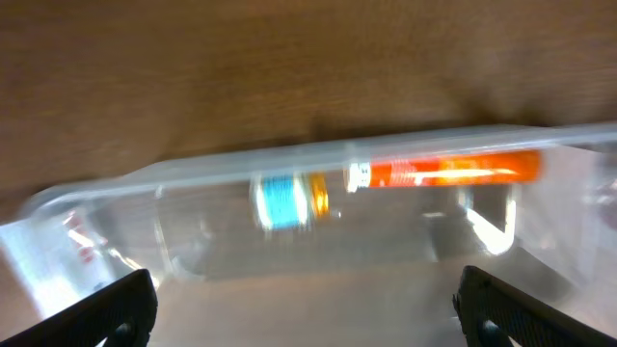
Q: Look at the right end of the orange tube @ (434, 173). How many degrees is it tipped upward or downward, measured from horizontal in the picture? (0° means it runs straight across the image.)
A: Upward by 3°
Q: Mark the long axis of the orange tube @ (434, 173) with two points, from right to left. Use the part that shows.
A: (542, 166) and (346, 178)
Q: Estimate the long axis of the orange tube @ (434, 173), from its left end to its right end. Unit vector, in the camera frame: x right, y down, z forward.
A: (1.00, -0.06, 0.02)
